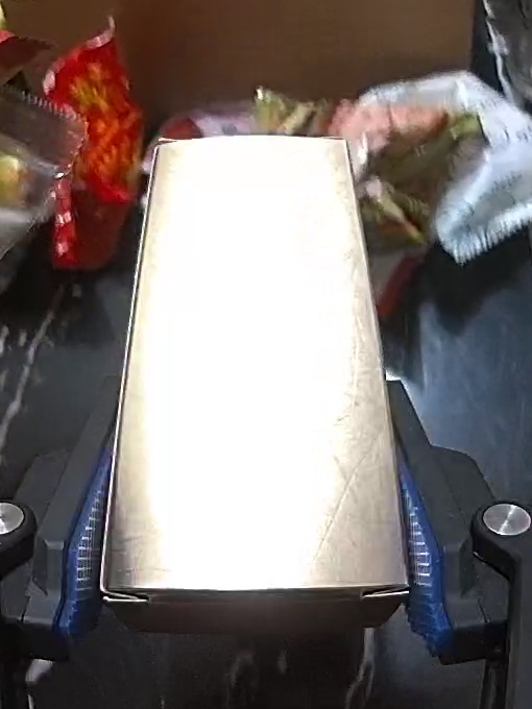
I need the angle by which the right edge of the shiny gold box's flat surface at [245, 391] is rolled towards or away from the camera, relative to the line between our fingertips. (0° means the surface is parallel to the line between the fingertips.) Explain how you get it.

Normal (right, down, forward): (-0.03, -0.52, -0.85)
Line between the fingertips: (1.00, 0.00, 0.02)
Result: towards by 2°

